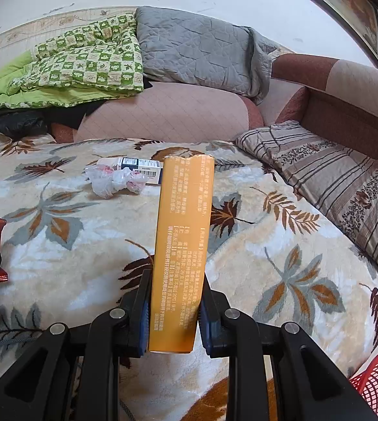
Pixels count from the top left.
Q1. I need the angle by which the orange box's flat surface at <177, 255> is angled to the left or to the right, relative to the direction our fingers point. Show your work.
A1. Normal (right, down, forward): [0.12, -0.08, -0.99]
Fingers: [-0.09, -0.19, 0.98]
Result: 2° right

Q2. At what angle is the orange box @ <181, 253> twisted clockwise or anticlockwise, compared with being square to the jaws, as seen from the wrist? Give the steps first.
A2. Ends: upper <189, 153>; lower <171, 353>
Axis, lower to upper (right, down, forward): [0.08, -0.99, 0.09]
Fingers: [-0.09, -0.19, 0.98]
Result: 5° clockwise

